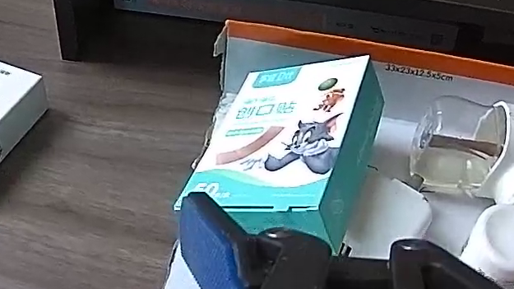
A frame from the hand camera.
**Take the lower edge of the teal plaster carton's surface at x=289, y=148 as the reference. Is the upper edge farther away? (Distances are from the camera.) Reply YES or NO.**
YES

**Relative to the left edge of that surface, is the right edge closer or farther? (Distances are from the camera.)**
Closer

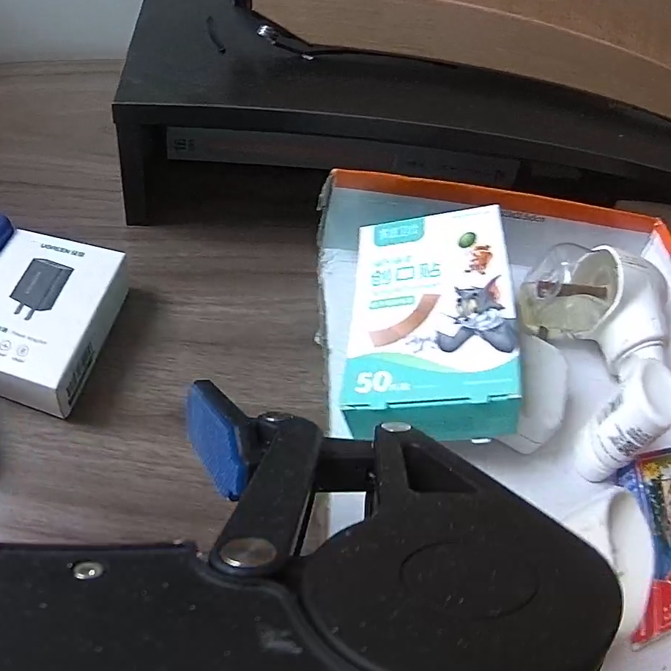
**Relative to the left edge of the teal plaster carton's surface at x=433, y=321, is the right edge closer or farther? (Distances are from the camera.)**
Closer

